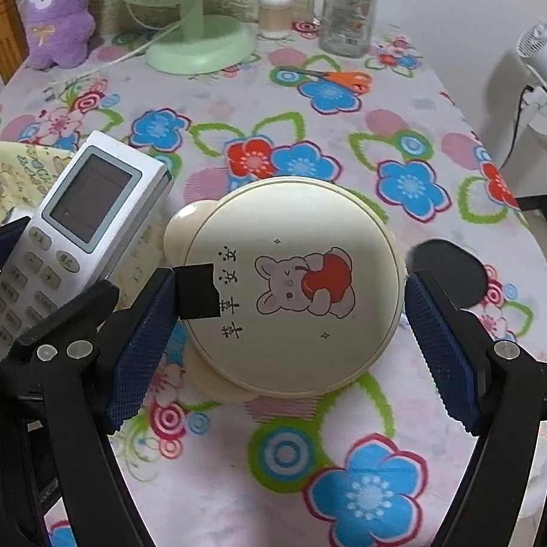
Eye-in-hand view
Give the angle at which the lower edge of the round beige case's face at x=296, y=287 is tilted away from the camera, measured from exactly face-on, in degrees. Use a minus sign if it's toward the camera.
-9
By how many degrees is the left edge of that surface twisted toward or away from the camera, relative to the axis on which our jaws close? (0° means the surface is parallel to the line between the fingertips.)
0°.
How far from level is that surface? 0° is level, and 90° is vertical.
17°.
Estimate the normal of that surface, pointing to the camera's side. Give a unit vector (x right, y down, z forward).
[-0.05, -0.19, -0.98]
